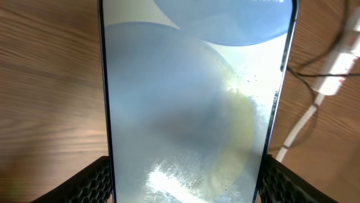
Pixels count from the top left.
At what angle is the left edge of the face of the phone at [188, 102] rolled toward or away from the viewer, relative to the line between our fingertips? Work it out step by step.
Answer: Normal (right, down, forward): x=-0.03, y=0.29, z=-0.96
Line between the fingertips: x=1.00, y=0.01, z=0.00
Result: away by 1 degree
